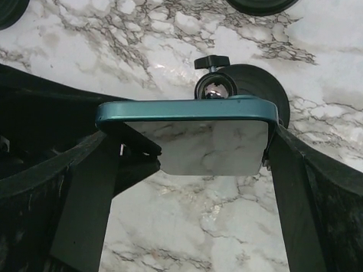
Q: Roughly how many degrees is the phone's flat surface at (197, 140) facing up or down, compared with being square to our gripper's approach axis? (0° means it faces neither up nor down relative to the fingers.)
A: 14° down
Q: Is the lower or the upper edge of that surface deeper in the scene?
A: Lower
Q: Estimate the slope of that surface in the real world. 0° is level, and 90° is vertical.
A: 72°
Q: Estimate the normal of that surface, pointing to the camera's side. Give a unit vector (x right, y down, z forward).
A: (-0.05, 0.95, -0.29)
